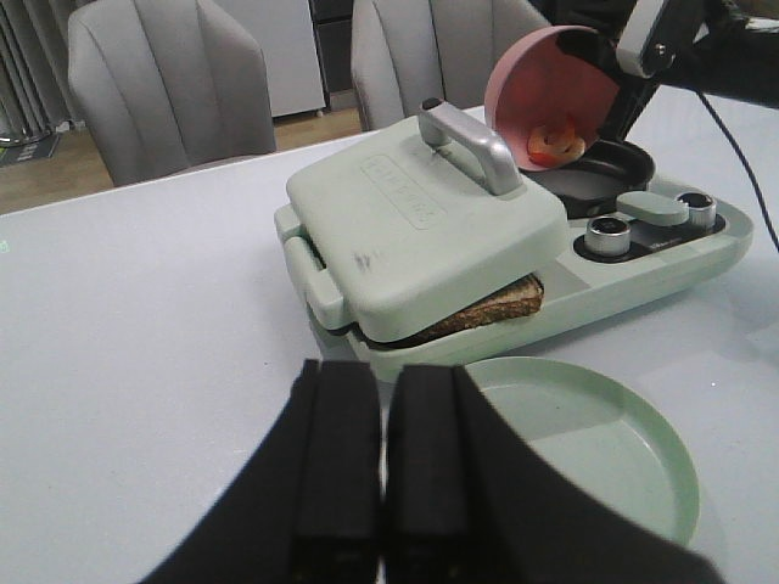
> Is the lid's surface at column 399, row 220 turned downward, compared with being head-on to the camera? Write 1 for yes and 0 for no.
0
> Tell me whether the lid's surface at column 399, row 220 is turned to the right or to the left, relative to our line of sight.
left
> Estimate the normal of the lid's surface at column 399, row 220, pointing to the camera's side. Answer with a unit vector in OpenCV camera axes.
[-0.32, -0.71, -0.62]
